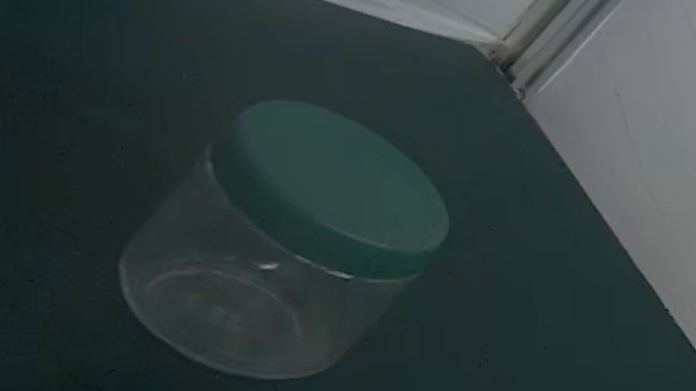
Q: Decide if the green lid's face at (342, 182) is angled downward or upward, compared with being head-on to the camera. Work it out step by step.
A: Normal (right, down, forward): x=0.47, y=-0.63, z=-0.62
Result: up
